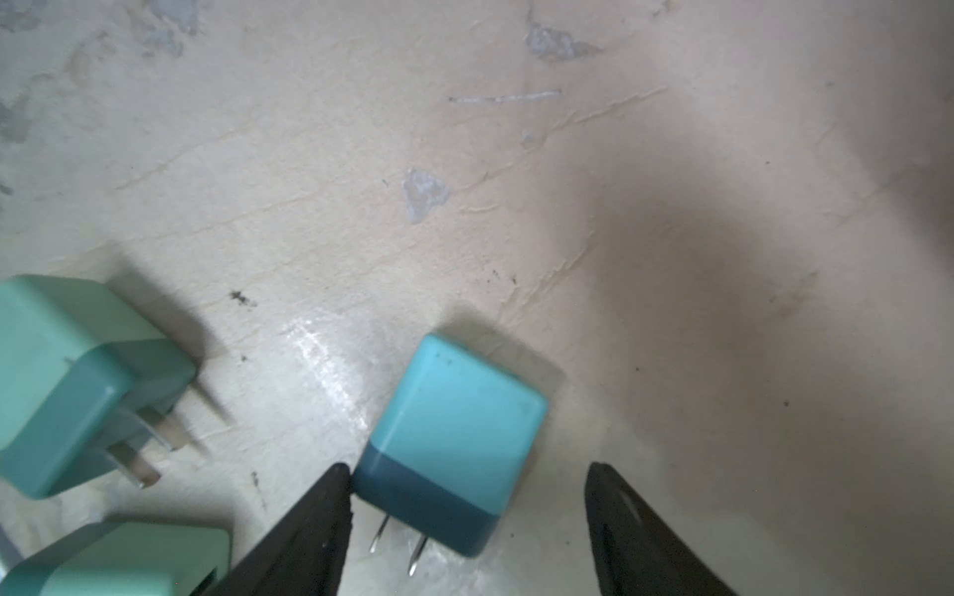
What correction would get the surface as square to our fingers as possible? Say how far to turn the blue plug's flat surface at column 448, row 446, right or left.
Turn it 4° left
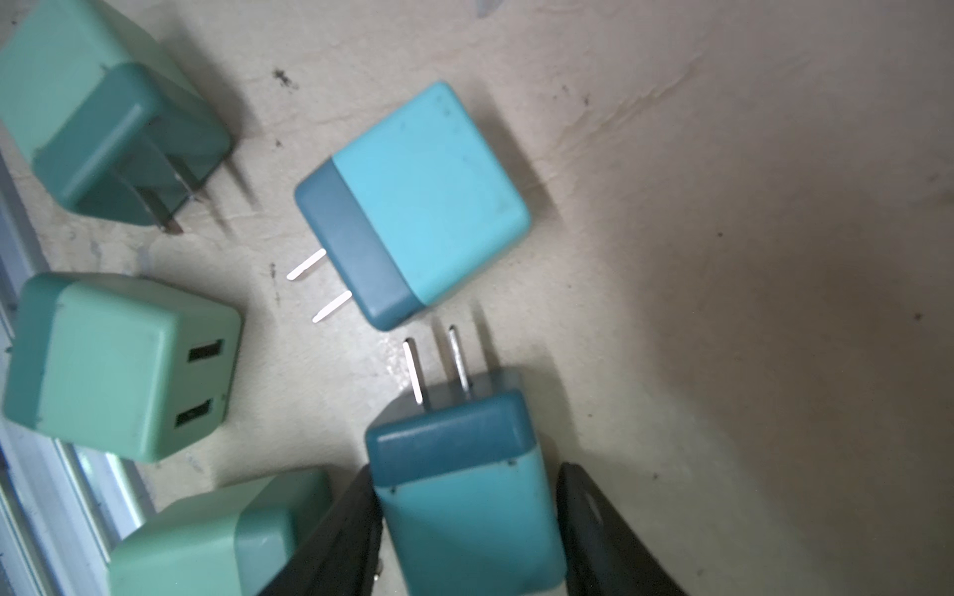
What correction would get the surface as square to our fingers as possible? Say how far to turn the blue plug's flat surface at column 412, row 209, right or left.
Turn it 6° right
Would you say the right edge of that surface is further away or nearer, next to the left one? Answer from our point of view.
Nearer
